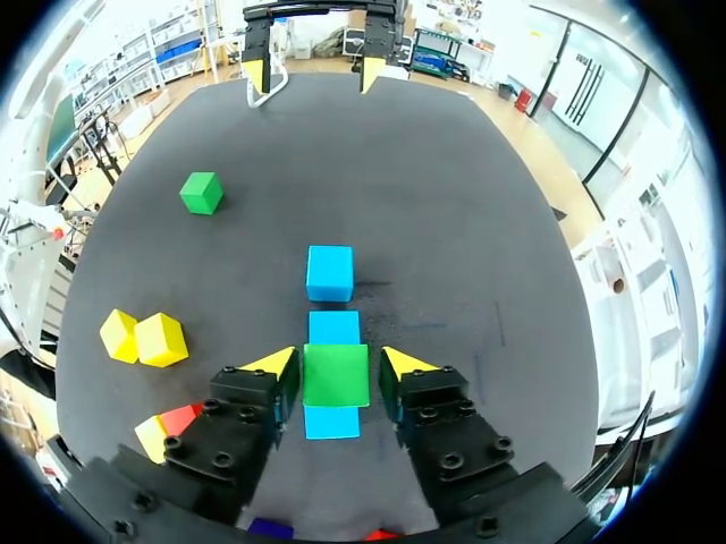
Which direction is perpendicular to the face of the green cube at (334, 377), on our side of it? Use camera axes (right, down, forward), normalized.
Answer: x=0.09, y=-0.29, z=-0.95
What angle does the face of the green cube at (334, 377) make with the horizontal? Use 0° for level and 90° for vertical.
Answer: 10°
